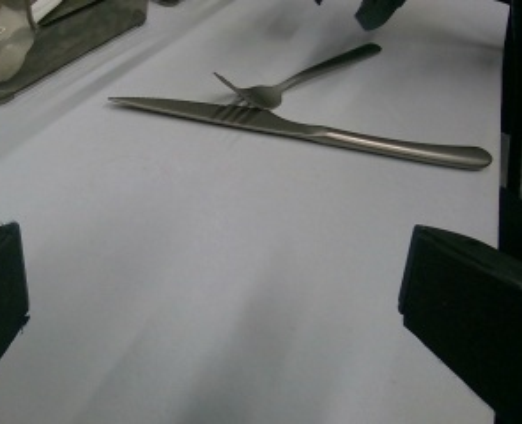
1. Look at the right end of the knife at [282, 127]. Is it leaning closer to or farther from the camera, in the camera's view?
Farther from the camera
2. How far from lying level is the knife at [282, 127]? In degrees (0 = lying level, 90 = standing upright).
1°
